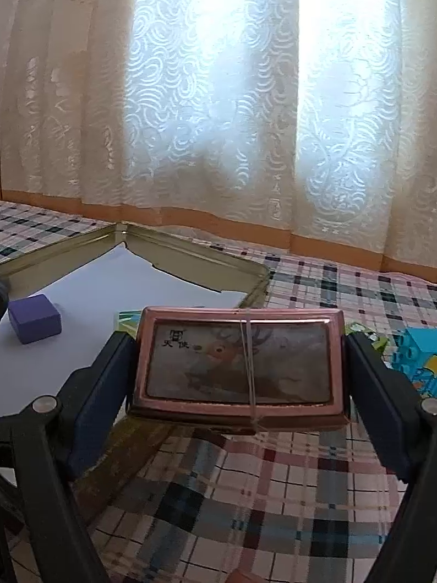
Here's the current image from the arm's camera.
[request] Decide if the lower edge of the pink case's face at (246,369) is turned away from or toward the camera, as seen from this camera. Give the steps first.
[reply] Normal (right, down, forward): [-0.12, -0.50, -0.86]
Result: Toward.
